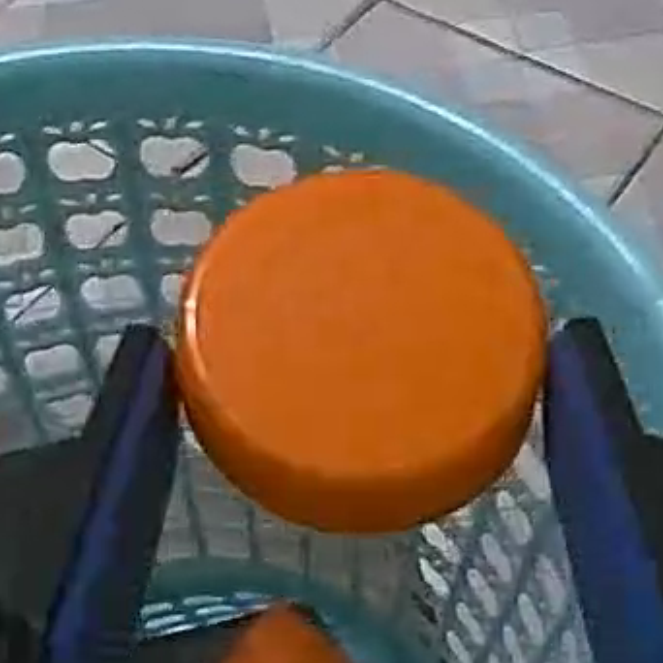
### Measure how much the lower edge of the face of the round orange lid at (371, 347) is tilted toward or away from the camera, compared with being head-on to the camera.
25° toward

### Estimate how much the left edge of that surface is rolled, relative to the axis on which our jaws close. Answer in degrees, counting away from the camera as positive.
1

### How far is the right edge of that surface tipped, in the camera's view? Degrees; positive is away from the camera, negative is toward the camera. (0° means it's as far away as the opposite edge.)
0

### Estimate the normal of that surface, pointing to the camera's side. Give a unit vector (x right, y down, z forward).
(-0.02, -0.44, -0.90)

